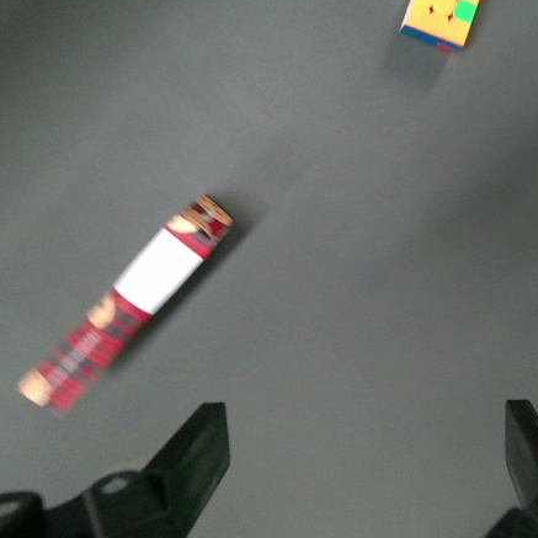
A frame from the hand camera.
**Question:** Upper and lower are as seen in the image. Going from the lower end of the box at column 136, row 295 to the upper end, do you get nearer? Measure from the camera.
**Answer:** Yes.

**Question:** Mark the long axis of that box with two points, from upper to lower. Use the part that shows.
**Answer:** column 219, row 205 and column 36, row 404

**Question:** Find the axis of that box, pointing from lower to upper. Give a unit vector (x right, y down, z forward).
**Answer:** [0.65, -0.70, -0.31]

